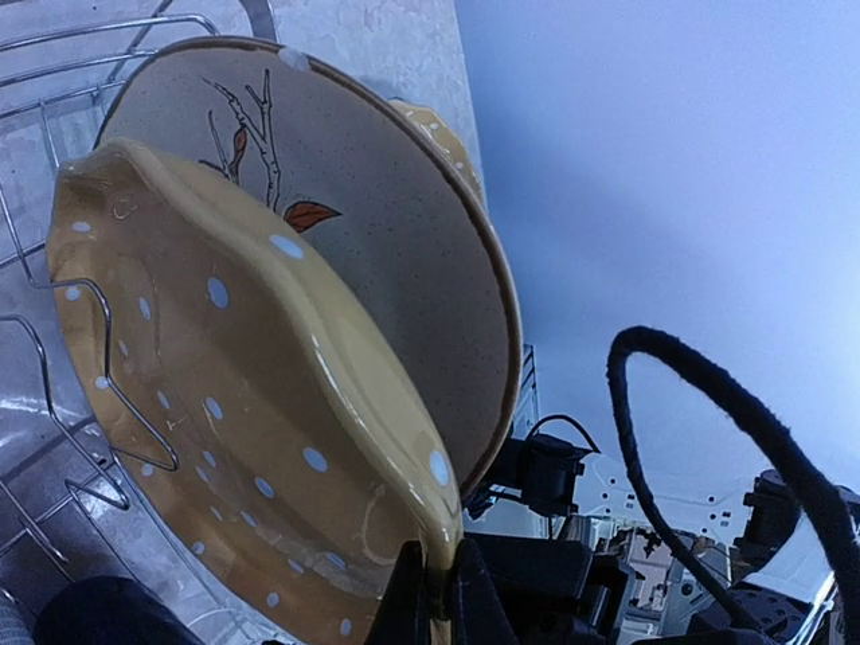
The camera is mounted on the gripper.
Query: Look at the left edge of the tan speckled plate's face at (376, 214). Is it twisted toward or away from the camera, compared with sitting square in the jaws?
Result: Away.
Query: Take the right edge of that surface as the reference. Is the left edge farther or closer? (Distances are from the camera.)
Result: Farther.
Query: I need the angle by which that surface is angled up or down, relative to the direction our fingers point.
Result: 1 deg down.
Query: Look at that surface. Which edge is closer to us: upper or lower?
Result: Upper.
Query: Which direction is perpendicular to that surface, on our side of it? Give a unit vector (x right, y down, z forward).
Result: (-0.38, 0.43, -0.82)
